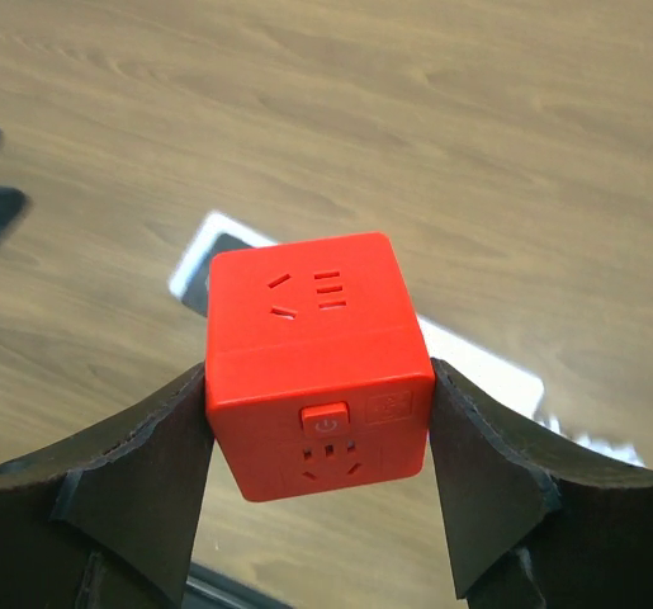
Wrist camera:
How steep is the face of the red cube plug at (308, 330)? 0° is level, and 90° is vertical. 32 degrees
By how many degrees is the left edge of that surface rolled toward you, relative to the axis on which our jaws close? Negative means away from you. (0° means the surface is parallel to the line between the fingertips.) -3
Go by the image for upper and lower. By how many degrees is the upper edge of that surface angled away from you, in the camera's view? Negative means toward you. 40
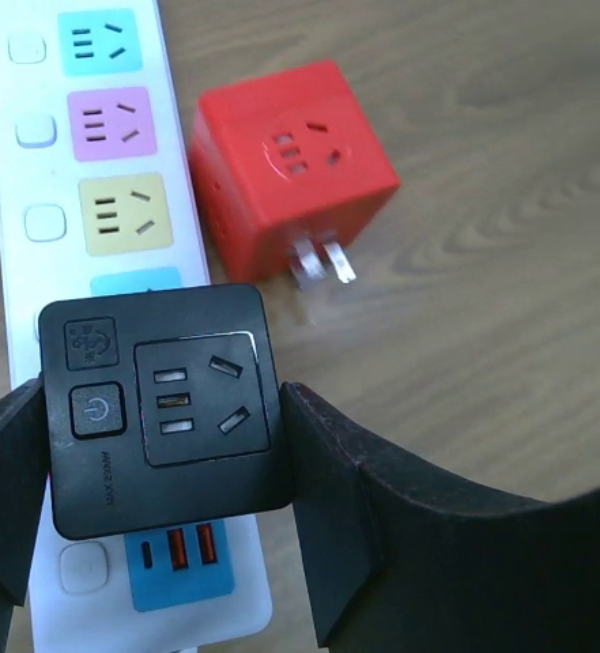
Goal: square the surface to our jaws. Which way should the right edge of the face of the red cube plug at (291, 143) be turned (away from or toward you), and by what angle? turn it toward me by 7 degrees
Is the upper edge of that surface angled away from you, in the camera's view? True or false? true
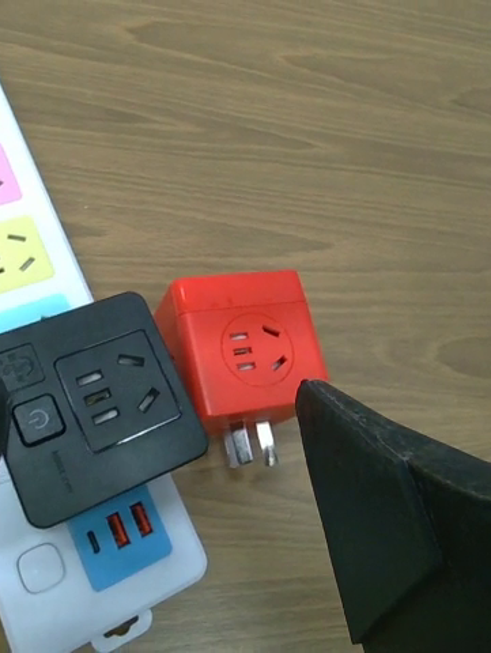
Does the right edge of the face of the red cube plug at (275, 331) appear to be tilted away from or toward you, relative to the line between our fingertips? away
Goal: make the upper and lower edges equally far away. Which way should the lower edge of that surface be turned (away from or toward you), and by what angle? turn it away from me by 22 degrees
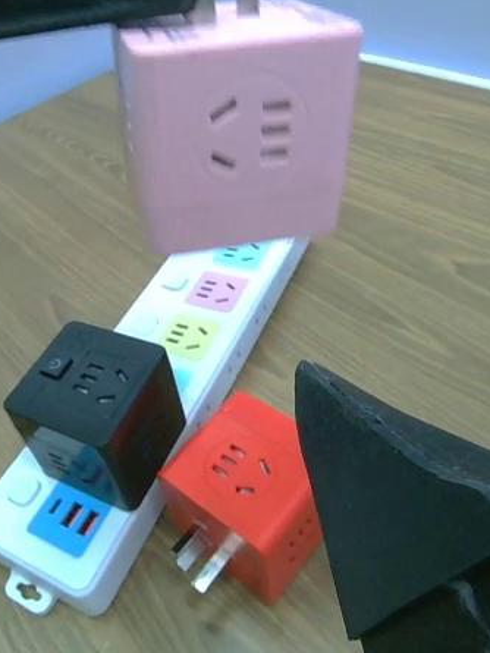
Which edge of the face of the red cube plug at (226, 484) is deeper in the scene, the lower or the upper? upper
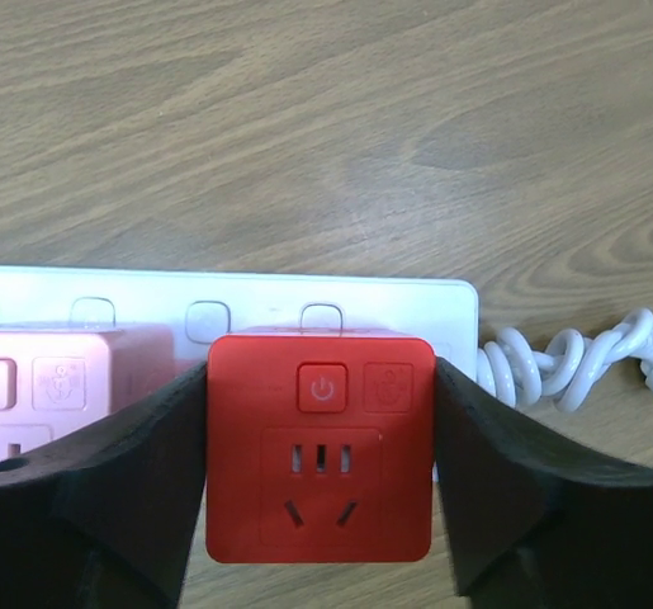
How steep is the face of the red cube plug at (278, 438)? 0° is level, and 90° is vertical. 4 degrees
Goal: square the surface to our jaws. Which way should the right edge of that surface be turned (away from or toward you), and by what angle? turn it toward me by 3 degrees
